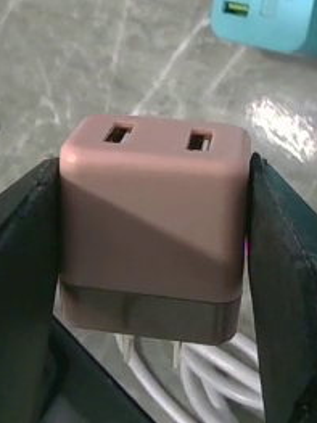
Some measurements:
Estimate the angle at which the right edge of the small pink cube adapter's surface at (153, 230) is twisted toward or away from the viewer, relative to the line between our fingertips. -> 5° toward.
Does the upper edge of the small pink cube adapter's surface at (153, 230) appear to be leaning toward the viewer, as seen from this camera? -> Yes.
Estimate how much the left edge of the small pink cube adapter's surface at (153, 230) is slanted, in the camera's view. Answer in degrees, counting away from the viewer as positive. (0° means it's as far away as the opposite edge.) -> 9
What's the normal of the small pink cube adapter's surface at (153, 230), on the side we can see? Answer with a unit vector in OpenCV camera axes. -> x=-0.13, y=0.42, z=-0.90
